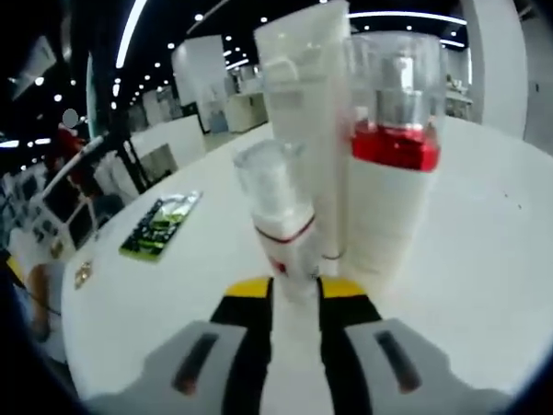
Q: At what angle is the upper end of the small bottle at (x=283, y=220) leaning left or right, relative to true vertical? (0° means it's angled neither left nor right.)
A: 0°.
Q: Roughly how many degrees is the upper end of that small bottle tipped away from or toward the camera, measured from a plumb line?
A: 10° away from the camera.
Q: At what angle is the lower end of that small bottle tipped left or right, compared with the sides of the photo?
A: 15° right.
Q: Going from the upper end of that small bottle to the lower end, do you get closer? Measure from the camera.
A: No.
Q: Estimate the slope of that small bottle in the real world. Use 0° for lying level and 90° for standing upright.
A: 80°.
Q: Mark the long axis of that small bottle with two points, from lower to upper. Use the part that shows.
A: (x=306, y=299) and (x=262, y=141)
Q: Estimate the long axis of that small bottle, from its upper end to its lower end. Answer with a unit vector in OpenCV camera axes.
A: (0.24, 0.86, 0.46)
